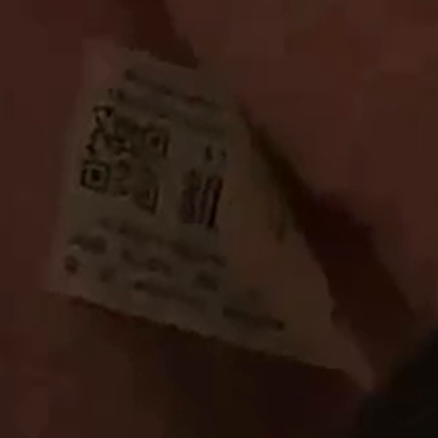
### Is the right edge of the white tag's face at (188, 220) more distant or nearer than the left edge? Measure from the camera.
more distant

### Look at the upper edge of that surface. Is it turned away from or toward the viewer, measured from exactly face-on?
away

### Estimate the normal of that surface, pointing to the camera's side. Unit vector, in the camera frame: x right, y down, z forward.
(0.55, -0.13, -0.83)

